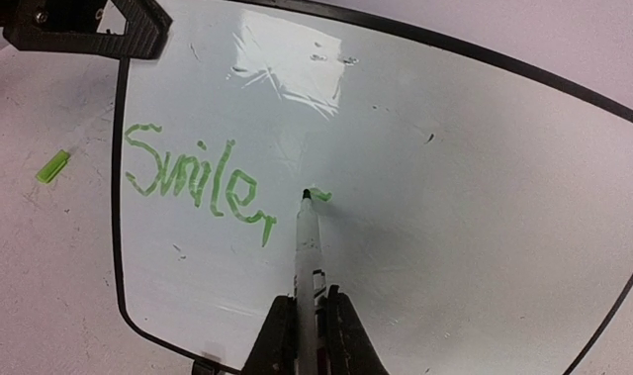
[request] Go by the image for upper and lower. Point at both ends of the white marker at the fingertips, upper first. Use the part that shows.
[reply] <307, 190> and <311, 374>
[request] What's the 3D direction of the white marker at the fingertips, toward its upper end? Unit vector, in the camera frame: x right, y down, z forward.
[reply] [-0.04, -0.47, 0.88]
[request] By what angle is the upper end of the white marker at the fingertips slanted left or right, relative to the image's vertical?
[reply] 1° left.
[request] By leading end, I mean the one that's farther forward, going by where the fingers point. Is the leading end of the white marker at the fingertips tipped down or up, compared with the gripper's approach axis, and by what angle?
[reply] 6° down.
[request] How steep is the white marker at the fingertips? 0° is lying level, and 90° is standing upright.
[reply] 26°.
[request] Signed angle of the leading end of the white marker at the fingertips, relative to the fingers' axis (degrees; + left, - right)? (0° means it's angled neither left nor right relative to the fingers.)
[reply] 1
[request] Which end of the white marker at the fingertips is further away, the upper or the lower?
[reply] The upper end.
